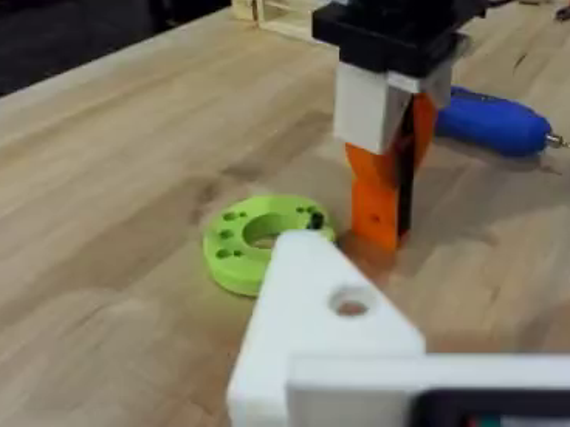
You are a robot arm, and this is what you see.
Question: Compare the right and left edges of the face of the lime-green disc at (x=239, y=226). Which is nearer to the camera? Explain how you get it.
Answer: Normal (right, down, forward): (-0.09, -0.77, -0.63)
Result: Right.

